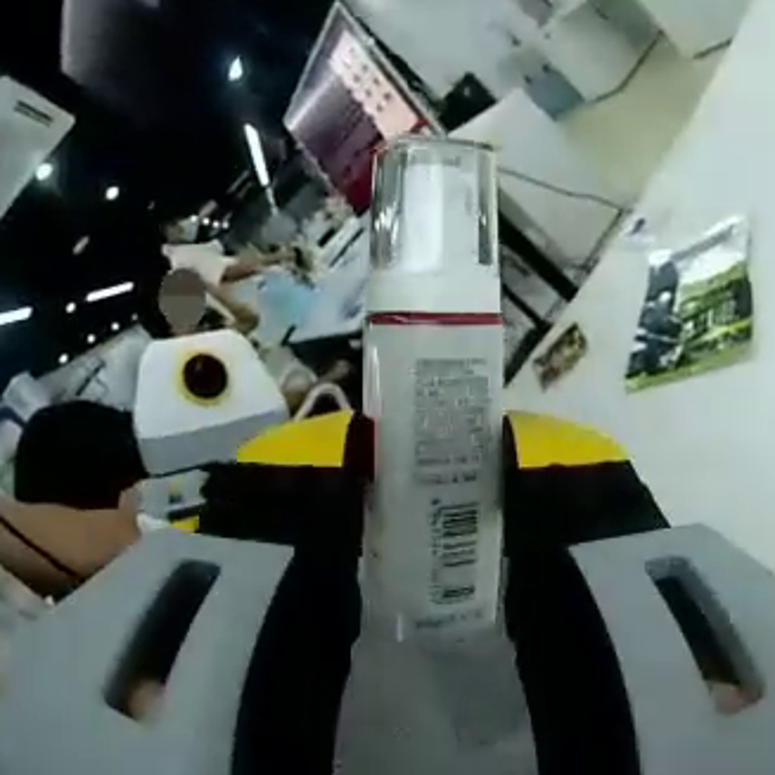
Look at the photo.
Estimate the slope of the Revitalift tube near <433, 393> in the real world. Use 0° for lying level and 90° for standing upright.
40°
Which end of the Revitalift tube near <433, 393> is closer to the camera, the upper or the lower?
Upper
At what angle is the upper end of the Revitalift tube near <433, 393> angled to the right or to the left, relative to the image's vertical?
0°
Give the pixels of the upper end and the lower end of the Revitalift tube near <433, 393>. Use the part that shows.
<432, 138> and <433, 641>
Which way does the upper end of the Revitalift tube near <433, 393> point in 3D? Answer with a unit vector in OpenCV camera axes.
x=0.00, y=-0.99, z=-0.14
